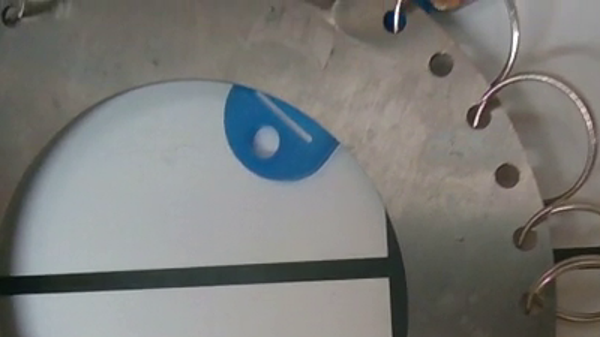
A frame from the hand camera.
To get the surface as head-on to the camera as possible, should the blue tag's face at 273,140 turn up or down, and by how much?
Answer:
turn it 13° down
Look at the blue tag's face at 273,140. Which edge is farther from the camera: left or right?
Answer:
the left edge
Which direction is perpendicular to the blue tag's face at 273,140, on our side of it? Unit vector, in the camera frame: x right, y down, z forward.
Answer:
[-0.42, -0.16, -0.89]
